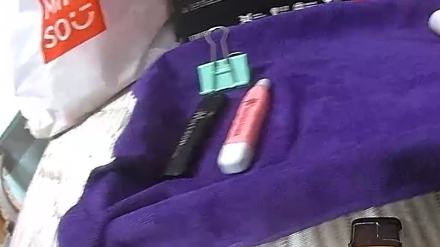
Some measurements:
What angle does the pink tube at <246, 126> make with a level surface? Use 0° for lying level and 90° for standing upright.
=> 1 degree
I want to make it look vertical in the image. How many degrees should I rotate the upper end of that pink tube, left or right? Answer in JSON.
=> {"turn": "left", "degrees": 21}
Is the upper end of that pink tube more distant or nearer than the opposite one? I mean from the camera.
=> More distant
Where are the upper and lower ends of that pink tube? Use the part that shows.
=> <266, 78> and <229, 175>
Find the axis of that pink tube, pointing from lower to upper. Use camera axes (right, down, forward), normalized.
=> [0.29, -0.64, 0.71]
